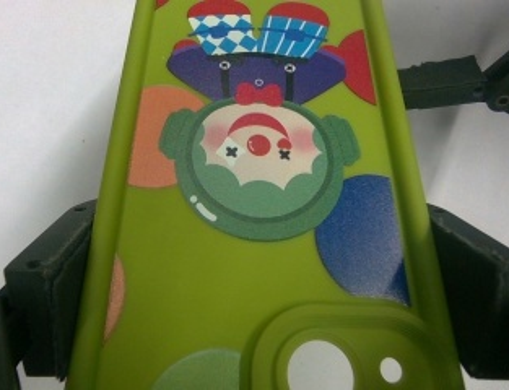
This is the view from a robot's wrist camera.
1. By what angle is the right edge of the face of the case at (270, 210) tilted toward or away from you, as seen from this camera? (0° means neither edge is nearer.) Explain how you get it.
Normal (right, down, forward): (0.07, -0.36, -0.93)
Result: 7° away.
